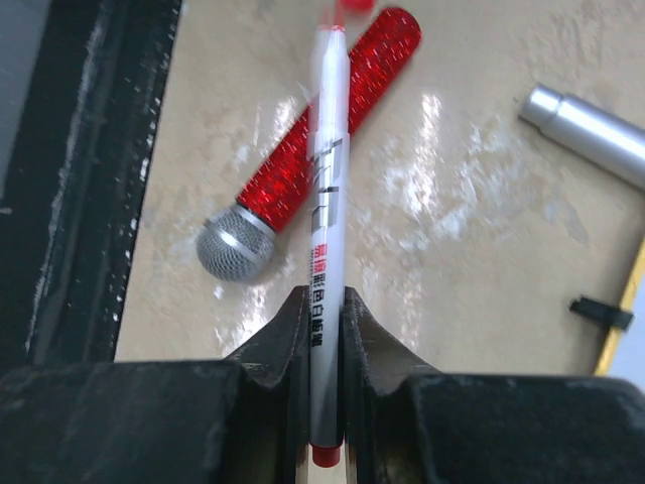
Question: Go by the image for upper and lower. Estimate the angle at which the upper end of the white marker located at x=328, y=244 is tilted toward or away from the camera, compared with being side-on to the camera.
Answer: 2 degrees away from the camera

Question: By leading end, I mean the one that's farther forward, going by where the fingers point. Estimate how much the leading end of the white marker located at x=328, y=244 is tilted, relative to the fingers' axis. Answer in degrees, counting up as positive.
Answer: 39

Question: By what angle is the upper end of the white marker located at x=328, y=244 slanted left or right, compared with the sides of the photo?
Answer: 2 degrees right

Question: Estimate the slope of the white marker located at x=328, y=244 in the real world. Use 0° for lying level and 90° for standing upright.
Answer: 7 degrees

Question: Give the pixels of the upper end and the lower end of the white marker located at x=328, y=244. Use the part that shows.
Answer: x=336, y=21 and x=320, y=466

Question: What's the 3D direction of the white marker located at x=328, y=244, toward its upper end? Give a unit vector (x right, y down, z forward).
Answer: (0.04, -1.00, 0.03)

